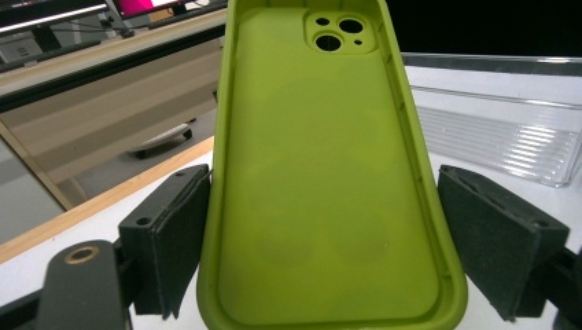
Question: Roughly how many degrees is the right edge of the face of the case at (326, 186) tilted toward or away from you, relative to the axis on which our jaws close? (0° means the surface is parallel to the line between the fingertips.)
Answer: 1 deg away from me

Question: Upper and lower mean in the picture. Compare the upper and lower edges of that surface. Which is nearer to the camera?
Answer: the lower edge

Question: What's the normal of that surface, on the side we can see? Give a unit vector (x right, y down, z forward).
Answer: x=0.02, y=-0.42, z=-0.91

